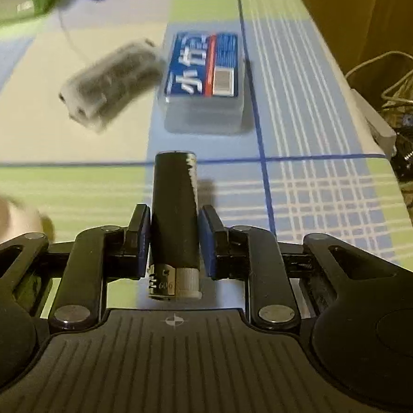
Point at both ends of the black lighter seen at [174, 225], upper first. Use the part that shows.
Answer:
[172, 151] and [176, 298]
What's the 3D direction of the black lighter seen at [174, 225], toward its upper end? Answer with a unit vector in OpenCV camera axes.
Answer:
(-0.08, -0.84, 0.54)
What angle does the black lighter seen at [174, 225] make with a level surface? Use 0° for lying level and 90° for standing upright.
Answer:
3°
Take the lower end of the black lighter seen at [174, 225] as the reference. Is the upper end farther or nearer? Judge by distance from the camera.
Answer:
farther
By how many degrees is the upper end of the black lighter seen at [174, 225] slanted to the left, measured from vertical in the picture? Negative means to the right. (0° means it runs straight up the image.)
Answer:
2
